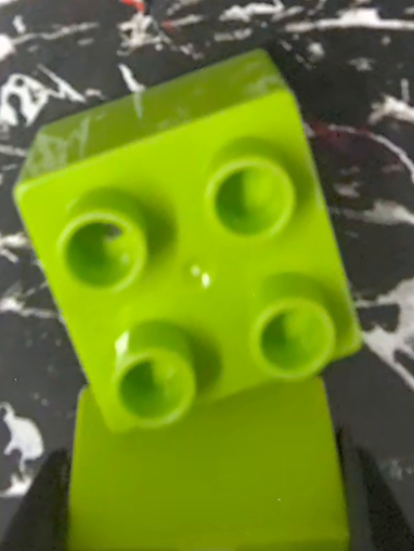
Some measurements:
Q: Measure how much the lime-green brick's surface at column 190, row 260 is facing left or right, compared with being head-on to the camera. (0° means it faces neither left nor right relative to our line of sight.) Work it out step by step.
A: Normal (right, down, forward): x=0.08, y=0.40, z=-0.91
Result: 4° right
